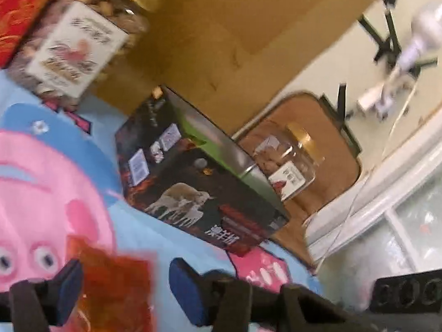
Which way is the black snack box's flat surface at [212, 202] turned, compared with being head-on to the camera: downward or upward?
down

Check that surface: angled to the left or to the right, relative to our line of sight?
right

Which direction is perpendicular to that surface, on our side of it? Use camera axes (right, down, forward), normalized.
[0.34, 0.61, -0.71]

